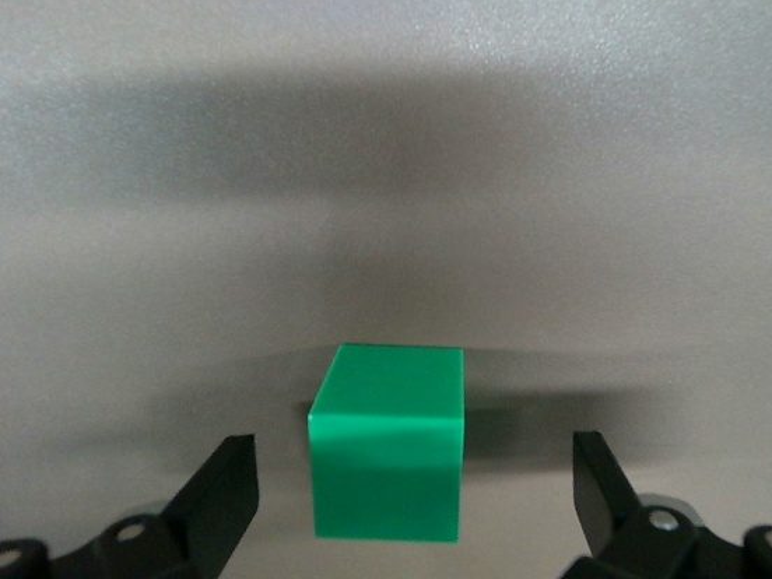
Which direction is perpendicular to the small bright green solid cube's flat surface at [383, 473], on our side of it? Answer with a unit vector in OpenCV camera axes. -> [-0.13, 0.33, -0.93]
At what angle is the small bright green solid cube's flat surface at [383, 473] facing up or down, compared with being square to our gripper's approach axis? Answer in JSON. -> {"direction": "down", "degrees": 8}
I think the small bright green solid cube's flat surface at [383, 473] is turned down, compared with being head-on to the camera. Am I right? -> yes
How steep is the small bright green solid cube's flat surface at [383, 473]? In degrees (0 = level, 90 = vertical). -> 3°
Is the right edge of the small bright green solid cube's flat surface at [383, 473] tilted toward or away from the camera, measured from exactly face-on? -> toward
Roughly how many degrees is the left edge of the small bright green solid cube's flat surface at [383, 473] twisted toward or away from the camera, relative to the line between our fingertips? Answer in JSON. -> {"direction": "away", "degrees": 2}
